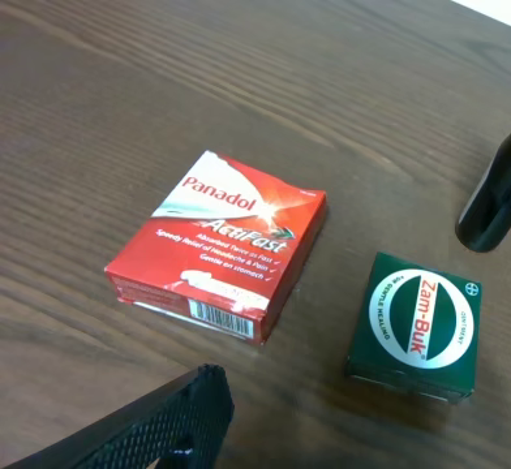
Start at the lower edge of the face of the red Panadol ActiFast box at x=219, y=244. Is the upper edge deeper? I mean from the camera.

yes

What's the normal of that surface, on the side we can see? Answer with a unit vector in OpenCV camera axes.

x=-0.01, y=-0.60, z=-0.80

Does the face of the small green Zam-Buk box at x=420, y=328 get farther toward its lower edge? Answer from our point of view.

no

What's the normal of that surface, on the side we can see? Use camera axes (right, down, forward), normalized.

x=-0.02, y=-0.58, z=-0.82

